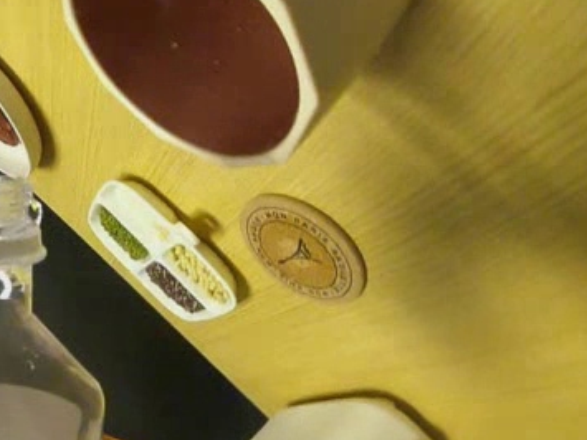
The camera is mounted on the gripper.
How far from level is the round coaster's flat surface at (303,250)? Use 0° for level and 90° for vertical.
2°

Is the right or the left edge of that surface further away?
left

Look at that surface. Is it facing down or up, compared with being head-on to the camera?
down

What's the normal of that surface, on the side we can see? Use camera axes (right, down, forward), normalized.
[-0.55, 0.64, -0.54]

